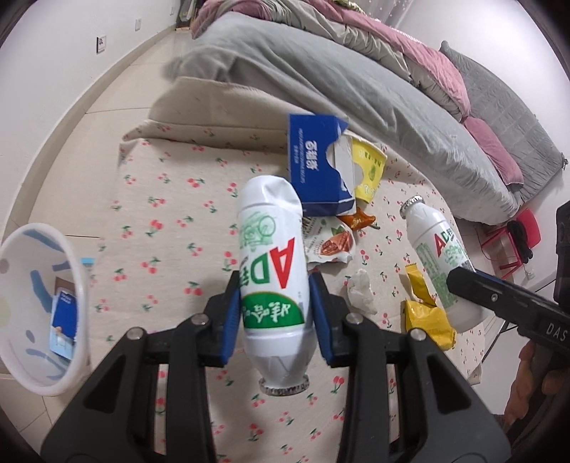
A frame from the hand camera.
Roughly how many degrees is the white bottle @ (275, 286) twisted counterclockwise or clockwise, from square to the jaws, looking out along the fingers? Counterclockwise by 6°.
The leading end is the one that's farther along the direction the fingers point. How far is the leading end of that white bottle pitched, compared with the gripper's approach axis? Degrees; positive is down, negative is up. -55
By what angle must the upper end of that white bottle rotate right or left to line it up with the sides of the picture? Turn it right by 5°.
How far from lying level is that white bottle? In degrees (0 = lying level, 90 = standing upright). 8°.
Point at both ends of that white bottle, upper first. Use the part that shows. (267, 175) and (284, 395)
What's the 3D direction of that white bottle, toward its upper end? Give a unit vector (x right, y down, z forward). [-0.09, -0.95, 0.30]
